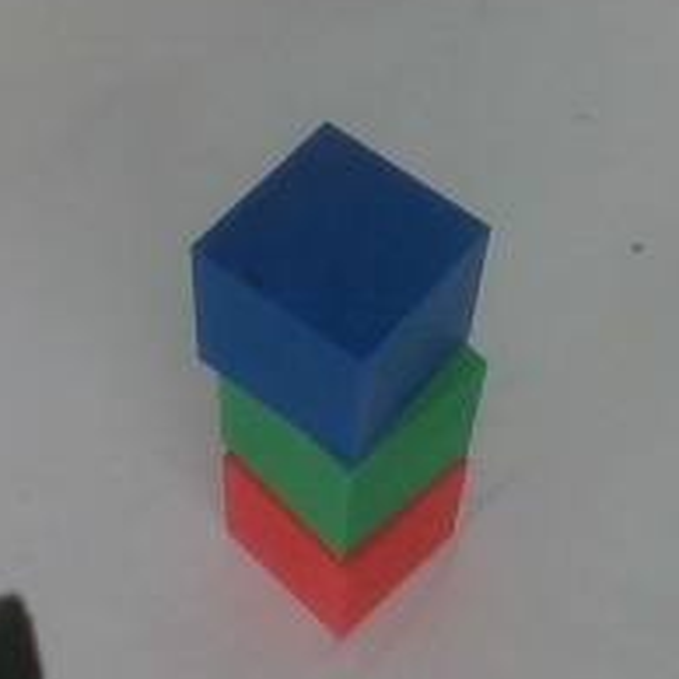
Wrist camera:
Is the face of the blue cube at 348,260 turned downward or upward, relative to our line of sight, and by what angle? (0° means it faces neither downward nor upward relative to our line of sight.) upward by 30°
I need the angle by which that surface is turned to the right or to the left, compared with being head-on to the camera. 0°
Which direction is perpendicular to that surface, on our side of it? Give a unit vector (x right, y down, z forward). [0.00, -0.45, -0.89]
